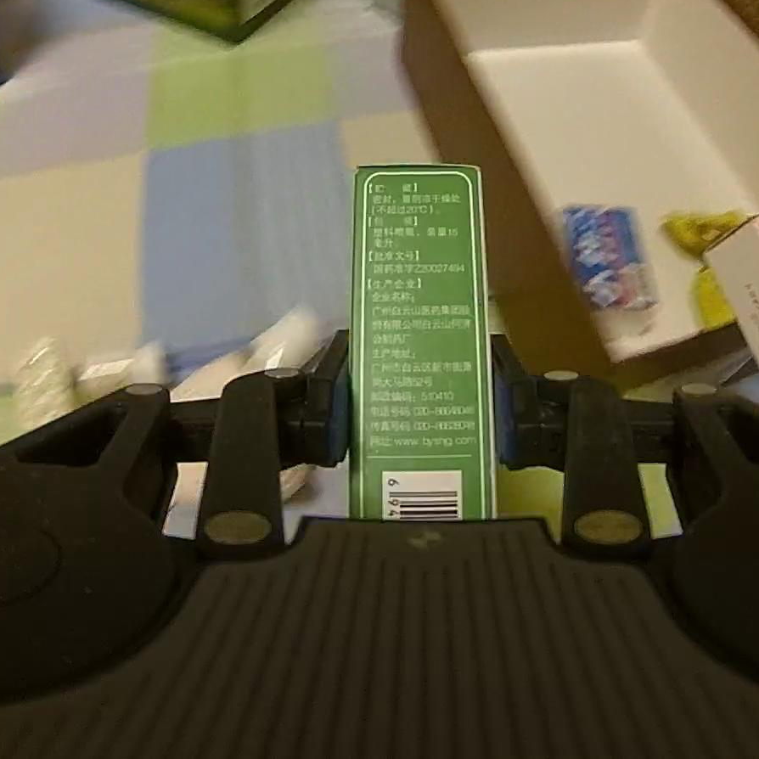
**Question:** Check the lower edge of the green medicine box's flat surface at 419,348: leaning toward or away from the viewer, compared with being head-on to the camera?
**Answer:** Toward

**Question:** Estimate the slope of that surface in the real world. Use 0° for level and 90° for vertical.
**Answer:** 14°

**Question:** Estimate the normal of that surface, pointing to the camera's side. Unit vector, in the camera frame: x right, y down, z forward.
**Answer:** x=-0.05, y=-0.18, z=-0.98

